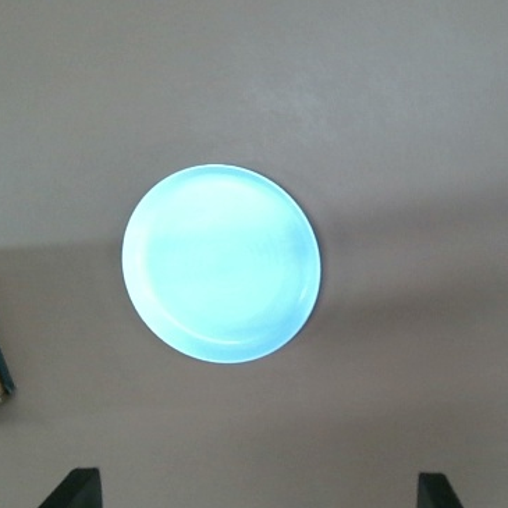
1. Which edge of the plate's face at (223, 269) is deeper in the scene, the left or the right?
left
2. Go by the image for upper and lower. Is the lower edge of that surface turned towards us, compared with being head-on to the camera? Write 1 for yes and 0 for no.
0
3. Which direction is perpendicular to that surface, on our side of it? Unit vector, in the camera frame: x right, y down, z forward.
[-0.20, 0.19, -0.96]
